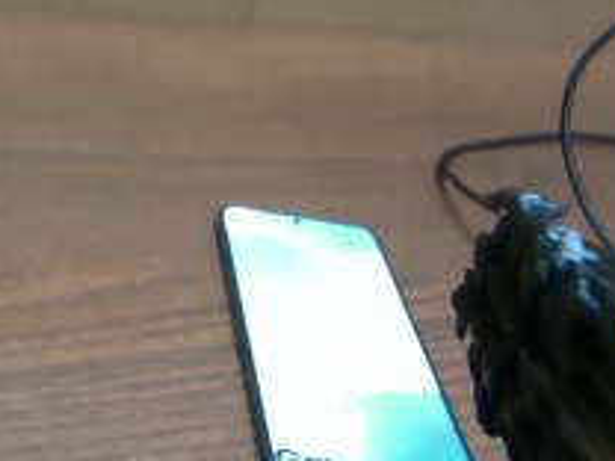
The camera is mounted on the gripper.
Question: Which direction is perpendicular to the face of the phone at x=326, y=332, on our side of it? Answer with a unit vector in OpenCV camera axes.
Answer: x=0.28, y=-0.78, z=-0.56

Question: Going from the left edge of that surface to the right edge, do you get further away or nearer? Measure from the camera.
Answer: further away

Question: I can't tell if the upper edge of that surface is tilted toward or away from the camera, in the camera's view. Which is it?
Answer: away from the camera

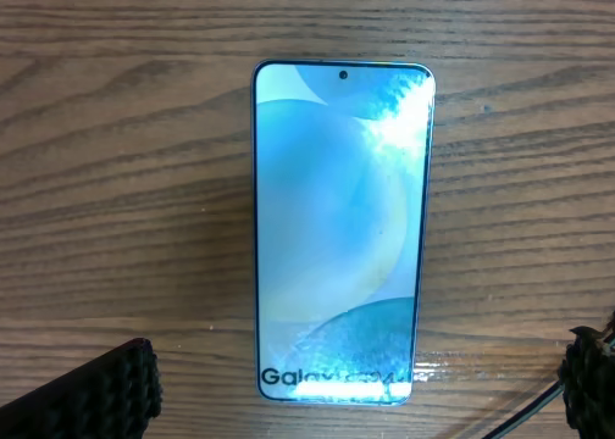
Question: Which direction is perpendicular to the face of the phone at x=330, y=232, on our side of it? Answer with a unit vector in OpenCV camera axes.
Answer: x=-0.10, y=0.22, z=-0.97

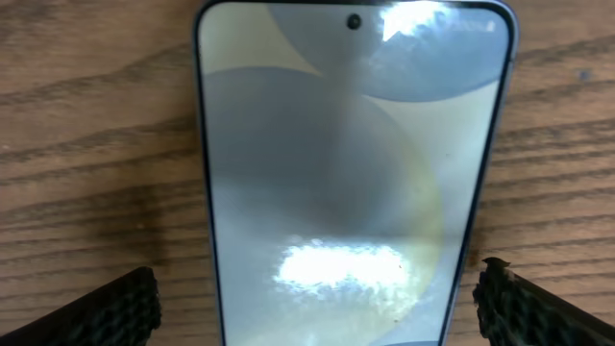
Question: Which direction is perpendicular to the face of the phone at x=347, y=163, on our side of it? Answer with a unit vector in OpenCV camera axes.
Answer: x=-0.01, y=0.33, z=-0.94

